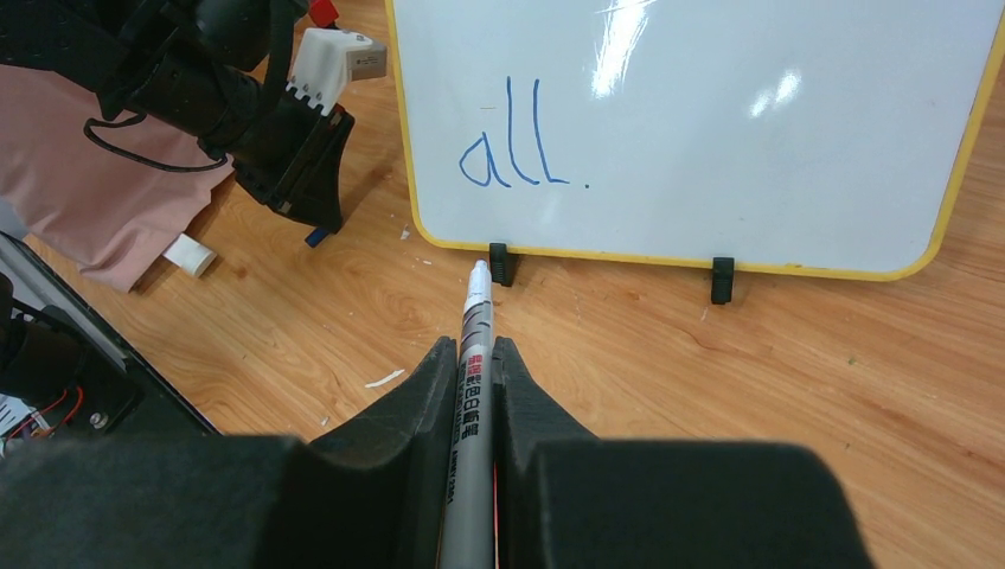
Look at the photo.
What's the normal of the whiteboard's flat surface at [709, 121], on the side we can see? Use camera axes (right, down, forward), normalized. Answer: x=-0.35, y=0.41, z=-0.85
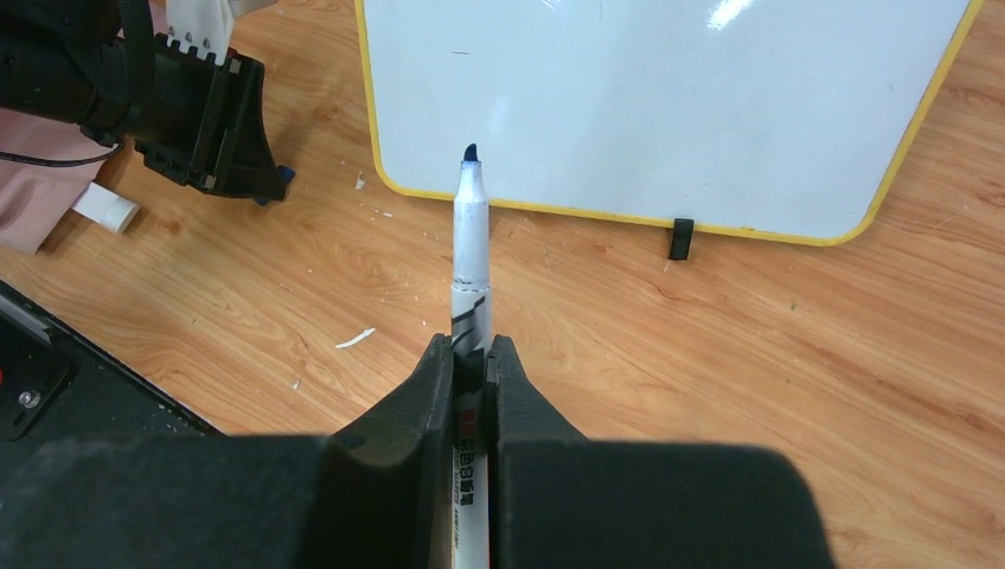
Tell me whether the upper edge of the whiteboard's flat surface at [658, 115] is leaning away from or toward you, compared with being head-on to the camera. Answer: toward
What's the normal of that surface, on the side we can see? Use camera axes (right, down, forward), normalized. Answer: x=-0.22, y=0.56, z=-0.80
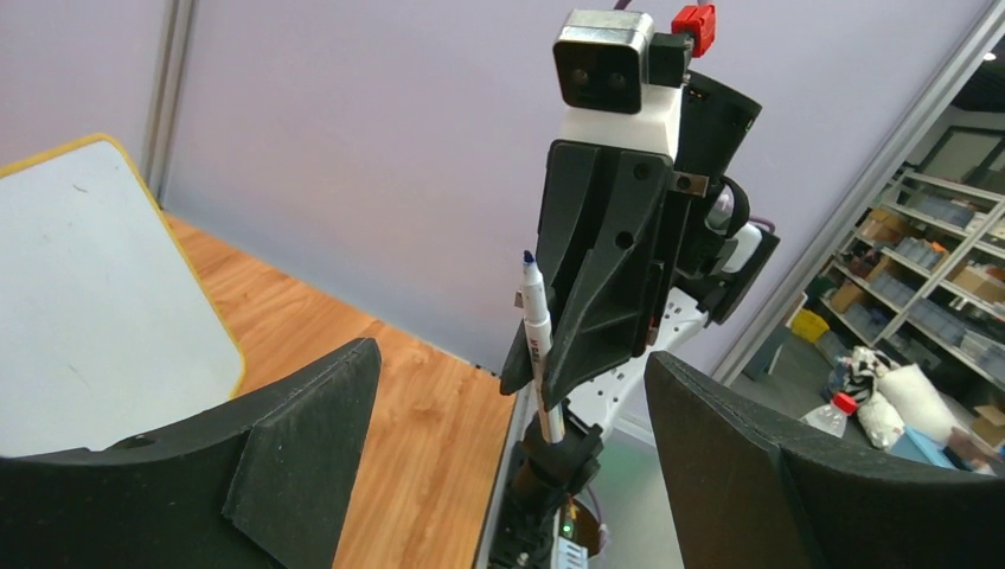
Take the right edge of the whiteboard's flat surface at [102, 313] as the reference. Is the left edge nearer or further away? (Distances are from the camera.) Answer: nearer
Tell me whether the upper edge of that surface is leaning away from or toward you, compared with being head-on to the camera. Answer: away
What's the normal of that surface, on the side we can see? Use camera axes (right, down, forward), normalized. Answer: x=0.97, y=-0.24, z=0.00
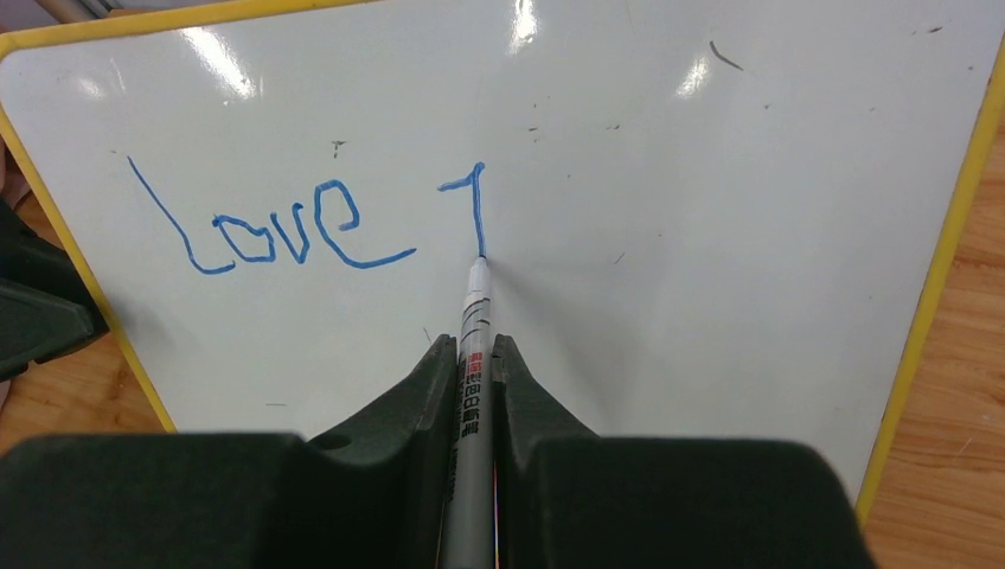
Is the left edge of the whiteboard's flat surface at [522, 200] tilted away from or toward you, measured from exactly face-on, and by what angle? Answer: 6 deg away
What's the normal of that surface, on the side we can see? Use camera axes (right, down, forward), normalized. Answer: x=-0.13, y=0.46, z=-0.88
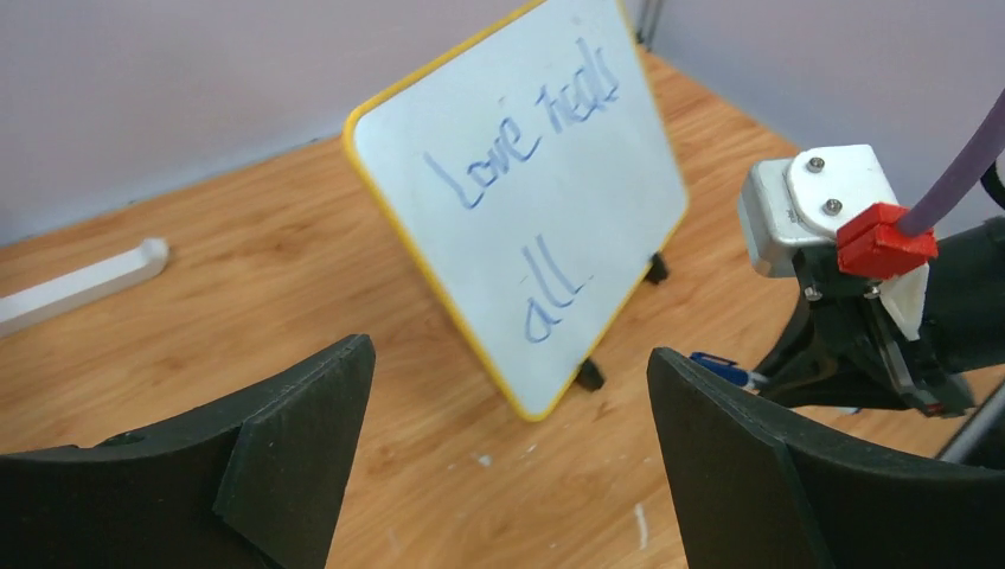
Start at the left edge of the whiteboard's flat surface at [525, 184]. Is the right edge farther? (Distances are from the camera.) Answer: yes
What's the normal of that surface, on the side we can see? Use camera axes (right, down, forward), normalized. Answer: x=0.67, y=0.00, z=-0.74
